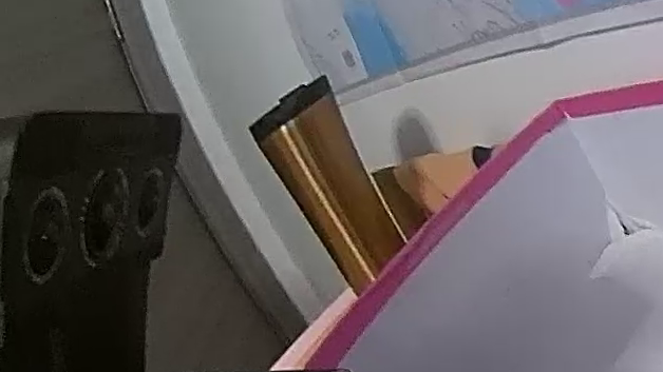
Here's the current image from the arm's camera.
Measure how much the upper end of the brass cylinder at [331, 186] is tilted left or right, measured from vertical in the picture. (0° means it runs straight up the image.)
28 deg left
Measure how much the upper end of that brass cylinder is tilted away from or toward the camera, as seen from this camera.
14 deg toward
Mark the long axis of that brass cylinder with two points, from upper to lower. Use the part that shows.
[287, 94] and [382, 275]
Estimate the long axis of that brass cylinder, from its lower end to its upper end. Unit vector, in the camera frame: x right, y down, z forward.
(-0.51, -0.83, -0.24)
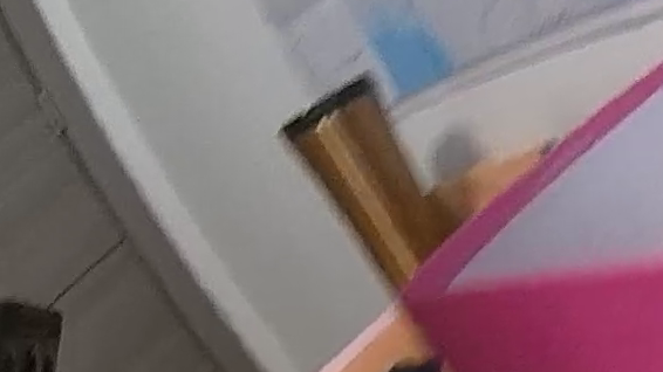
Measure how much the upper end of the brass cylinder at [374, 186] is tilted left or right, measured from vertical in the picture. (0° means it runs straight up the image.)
32 deg left
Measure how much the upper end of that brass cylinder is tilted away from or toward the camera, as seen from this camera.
10 deg toward
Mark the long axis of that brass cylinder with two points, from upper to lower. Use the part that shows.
[321, 100] and [430, 272]
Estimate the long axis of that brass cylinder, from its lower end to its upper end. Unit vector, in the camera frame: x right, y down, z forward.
(-0.56, -0.82, -0.14)
